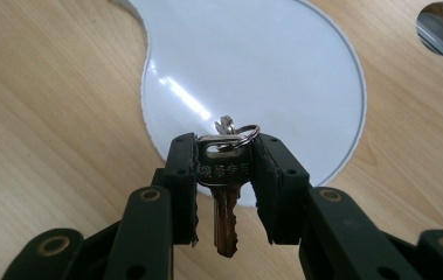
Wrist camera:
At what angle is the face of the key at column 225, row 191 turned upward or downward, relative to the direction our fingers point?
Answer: 17° up
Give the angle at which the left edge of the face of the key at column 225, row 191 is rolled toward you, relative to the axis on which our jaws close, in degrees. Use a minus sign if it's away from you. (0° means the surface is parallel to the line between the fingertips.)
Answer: 0
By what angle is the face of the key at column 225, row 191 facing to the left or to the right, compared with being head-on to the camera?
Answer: 5° right
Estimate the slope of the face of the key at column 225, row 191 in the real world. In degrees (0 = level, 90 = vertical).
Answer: 8°
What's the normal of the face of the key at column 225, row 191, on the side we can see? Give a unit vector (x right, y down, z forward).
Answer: (0.08, 0.01, -1.00)
